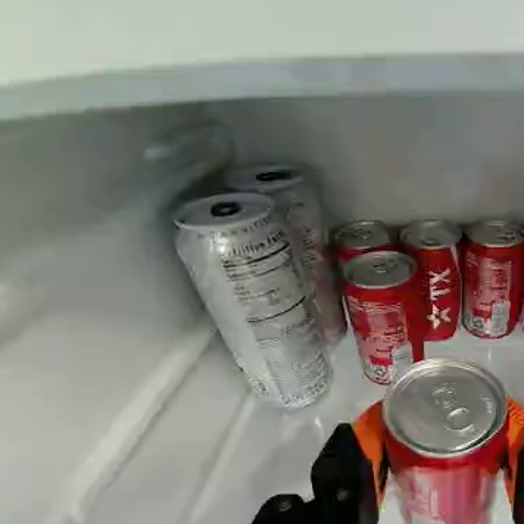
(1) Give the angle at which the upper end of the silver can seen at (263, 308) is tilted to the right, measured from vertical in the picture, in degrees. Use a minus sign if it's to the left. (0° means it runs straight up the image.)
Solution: -25
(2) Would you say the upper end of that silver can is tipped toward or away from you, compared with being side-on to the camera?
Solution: toward me
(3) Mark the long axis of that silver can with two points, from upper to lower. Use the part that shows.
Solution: (212, 196) and (307, 404)
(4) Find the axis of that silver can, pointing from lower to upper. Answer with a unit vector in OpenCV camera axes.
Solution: [-0.30, -0.88, -0.38]
